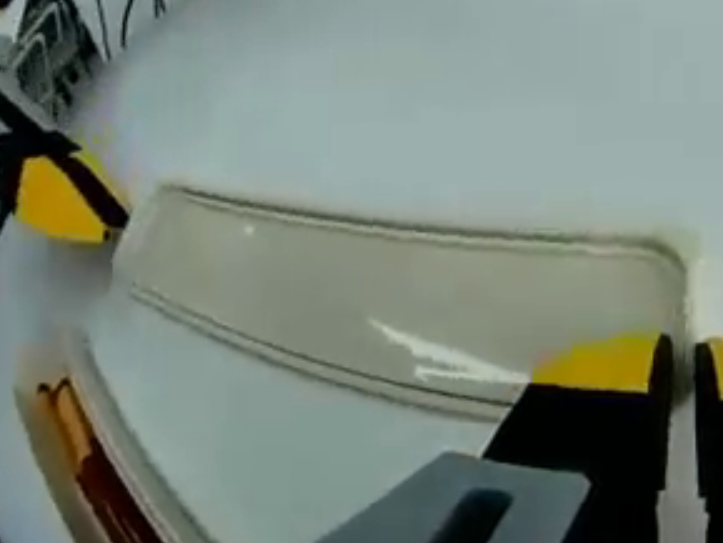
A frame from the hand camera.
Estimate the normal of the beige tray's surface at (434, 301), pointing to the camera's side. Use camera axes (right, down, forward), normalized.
x=-0.48, y=-0.49, z=-0.73
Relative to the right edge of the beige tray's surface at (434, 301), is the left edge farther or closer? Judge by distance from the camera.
Farther
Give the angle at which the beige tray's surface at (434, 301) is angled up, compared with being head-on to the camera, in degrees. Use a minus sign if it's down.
28
